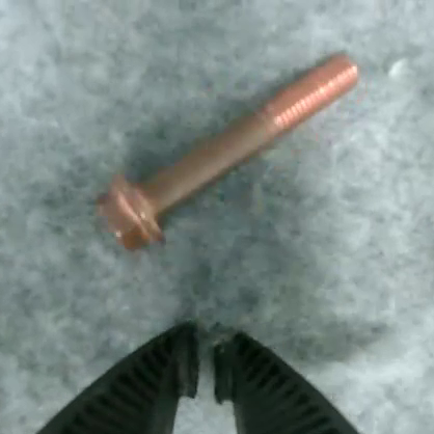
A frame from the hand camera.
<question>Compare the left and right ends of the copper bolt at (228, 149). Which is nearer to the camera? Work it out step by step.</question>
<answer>Ends: left (110, 228); right (354, 63)
Axis, right to left (right, down, forward): x=-0.82, y=0.56, z=-0.12
Result: left</answer>
